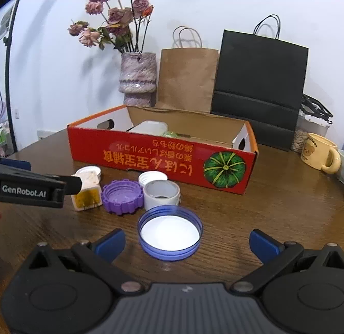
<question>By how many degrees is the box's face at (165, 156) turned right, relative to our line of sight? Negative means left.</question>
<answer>-21</answer>
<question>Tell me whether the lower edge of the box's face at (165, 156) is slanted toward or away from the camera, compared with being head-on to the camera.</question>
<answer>Away</answer>
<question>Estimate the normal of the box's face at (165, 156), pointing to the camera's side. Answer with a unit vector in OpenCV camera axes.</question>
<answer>(-0.30, 0.47, -0.83)</answer>
